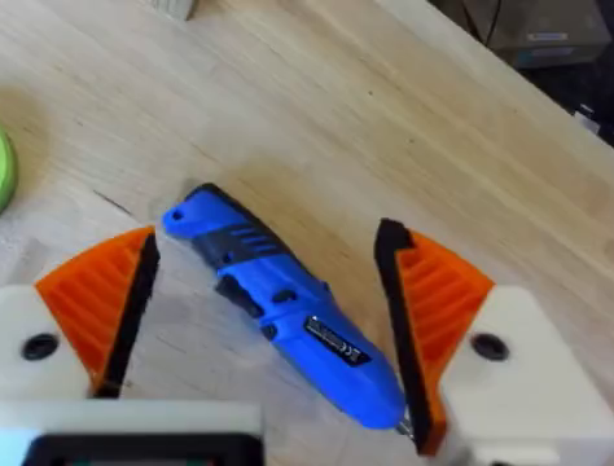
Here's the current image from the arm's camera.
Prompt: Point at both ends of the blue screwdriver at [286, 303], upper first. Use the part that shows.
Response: [186, 193] and [398, 426]

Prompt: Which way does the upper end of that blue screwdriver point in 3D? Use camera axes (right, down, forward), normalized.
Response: [-0.67, -0.74, -0.03]

